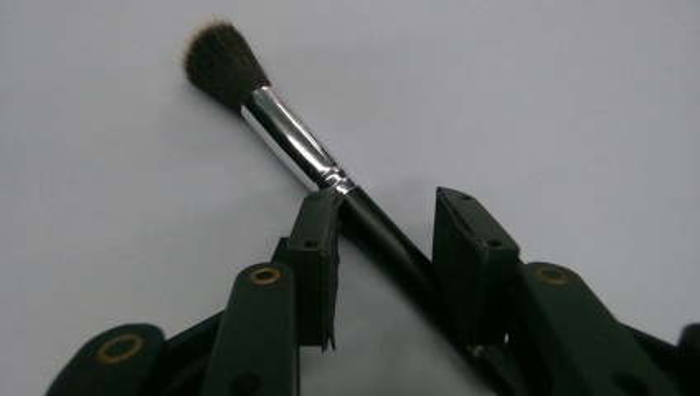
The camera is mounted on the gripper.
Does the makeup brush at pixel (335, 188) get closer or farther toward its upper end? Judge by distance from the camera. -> farther
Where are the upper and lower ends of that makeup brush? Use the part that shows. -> (196, 33) and (467, 335)
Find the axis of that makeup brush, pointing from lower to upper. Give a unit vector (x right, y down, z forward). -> [-0.66, -0.73, 0.17]
